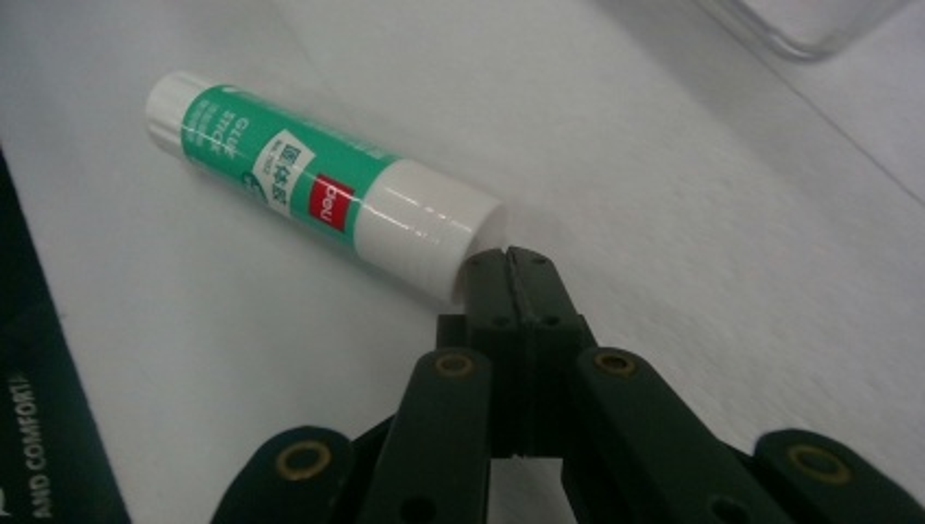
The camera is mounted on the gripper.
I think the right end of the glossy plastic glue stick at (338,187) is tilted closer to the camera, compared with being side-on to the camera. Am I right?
yep

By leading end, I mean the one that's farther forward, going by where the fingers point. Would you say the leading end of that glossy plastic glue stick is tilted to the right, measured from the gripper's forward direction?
nope

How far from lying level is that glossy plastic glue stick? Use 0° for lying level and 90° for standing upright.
2 deg

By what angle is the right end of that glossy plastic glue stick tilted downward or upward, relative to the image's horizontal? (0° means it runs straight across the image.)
25 deg down

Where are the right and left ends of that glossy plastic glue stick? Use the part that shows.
(491,260) and (149,97)

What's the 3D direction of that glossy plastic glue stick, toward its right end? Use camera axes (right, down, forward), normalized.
[0.87, 0.42, -0.24]

